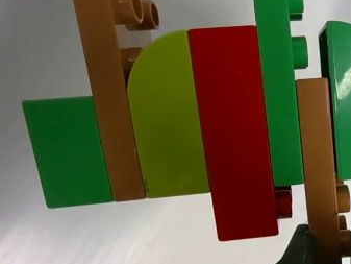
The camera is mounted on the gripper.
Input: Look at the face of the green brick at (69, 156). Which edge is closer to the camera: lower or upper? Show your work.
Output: Normal (right, down, forward): (-0.28, 0.13, -0.95)
Result: upper
